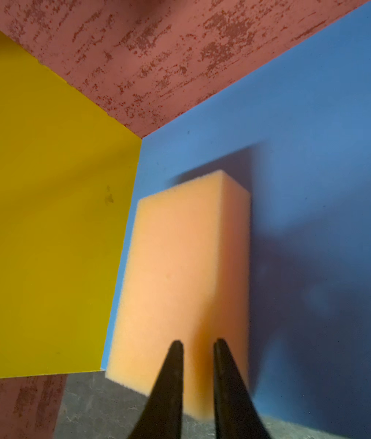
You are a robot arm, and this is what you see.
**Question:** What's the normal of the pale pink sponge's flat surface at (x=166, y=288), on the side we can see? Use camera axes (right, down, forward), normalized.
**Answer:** x=-0.65, y=-0.35, z=-0.67

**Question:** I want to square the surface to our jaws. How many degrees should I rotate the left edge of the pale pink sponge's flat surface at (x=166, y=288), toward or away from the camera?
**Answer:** turn it toward the camera by 40°

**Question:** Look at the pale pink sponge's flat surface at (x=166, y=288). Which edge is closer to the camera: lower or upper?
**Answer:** the lower edge

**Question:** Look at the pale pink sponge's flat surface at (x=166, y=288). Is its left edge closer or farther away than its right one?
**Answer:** farther away

